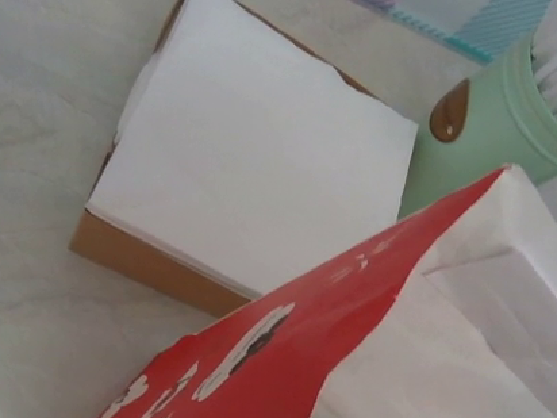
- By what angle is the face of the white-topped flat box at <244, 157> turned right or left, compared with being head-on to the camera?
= 30 degrees right.
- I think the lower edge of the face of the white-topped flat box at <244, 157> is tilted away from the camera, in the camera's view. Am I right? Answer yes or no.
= No.
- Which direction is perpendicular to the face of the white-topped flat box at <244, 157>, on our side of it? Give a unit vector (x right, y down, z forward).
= x=0.48, y=-0.41, z=-0.77
